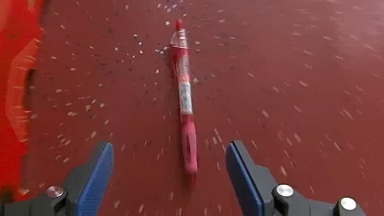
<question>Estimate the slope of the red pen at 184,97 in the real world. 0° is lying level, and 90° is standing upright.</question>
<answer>1°.</answer>
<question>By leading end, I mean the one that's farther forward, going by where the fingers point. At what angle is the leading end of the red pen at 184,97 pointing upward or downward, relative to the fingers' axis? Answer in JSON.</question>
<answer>{"direction": "up", "degrees": 67}</answer>
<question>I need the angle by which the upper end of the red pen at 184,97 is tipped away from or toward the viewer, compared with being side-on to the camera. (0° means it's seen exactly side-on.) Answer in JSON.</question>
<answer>{"direction": "away", "degrees": 5}</answer>
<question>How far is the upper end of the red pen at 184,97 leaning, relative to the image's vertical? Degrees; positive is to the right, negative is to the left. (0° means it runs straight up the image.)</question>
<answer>-6</answer>
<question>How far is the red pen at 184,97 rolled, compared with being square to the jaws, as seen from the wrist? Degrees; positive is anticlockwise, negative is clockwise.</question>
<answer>6</answer>
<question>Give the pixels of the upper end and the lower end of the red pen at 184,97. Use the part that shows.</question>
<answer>175,19 and 192,175</answer>
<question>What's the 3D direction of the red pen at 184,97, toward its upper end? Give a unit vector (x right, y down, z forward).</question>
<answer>[-0.11, -0.99, 0.02]</answer>
